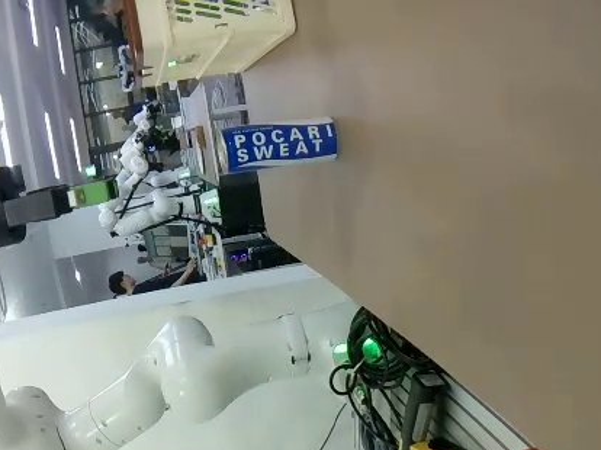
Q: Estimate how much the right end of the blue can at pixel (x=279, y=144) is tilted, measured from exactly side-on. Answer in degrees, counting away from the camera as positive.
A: 16
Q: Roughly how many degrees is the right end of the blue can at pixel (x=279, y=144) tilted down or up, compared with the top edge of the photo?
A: 5° up.
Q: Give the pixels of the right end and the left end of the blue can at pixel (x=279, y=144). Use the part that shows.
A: (x=337, y=139) and (x=221, y=150)
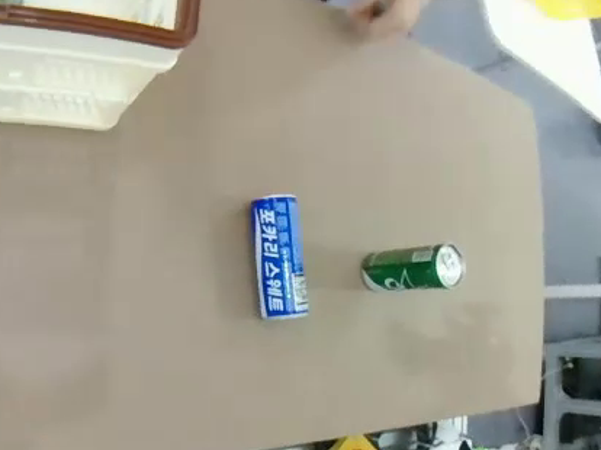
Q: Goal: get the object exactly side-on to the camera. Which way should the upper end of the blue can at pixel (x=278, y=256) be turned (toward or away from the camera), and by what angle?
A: Turn it 3° toward the camera.
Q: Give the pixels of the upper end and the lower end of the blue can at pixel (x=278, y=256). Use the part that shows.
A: (x=271, y=195) and (x=286, y=318)
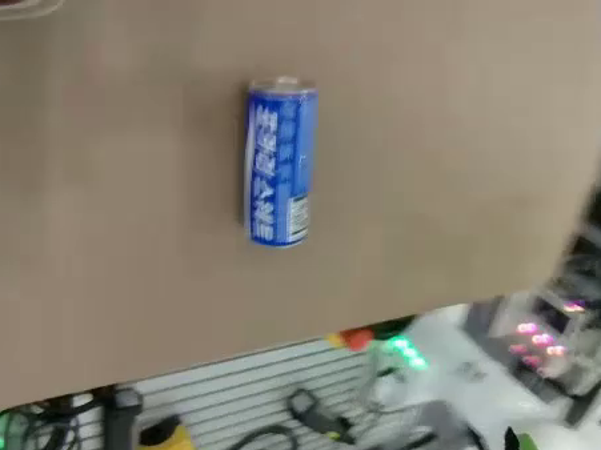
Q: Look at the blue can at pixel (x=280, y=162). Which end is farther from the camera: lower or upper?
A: Lower.
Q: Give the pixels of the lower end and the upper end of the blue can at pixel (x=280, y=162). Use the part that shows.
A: (x=277, y=246) and (x=285, y=77)
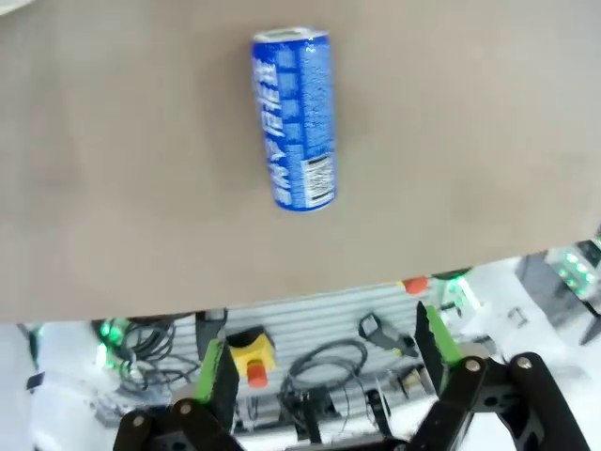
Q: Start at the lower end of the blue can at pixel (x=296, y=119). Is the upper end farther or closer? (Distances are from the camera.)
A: Closer.
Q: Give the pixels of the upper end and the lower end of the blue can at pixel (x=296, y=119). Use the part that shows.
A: (x=281, y=29) and (x=311, y=210)
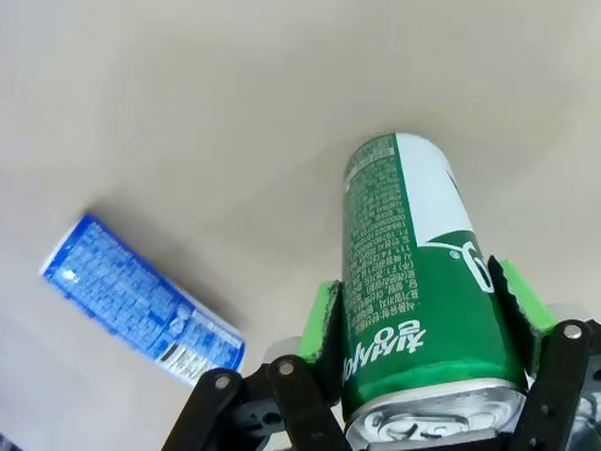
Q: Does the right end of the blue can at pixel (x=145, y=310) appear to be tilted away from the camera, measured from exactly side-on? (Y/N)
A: Y
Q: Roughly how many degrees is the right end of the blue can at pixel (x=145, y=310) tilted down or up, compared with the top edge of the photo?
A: 35° down.
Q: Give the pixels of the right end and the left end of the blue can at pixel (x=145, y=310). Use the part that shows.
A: (x=238, y=369) and (x=58, y=242)
